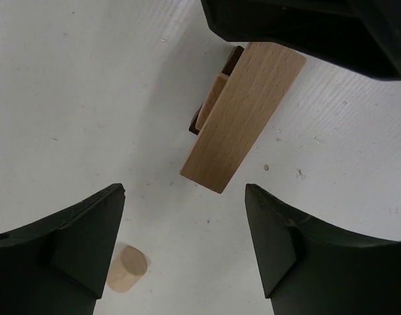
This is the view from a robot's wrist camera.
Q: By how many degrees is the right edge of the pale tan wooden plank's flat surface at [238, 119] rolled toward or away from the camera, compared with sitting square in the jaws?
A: toward the camera by 5 degrees
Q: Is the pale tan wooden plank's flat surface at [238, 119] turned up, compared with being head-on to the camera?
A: no
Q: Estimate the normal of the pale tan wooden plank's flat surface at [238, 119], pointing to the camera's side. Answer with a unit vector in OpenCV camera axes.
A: x=-0.06, y=0.36, z=-0.93
